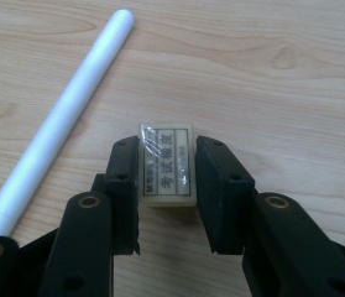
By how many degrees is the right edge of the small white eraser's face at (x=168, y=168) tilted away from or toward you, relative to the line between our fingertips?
Toward by 3 degrees.
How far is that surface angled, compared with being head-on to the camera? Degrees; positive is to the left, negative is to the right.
-4
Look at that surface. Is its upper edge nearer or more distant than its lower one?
More distant.
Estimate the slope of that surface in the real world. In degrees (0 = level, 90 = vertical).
8 degrees.
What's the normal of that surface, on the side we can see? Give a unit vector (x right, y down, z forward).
[0.07, -0.27, -0.96]
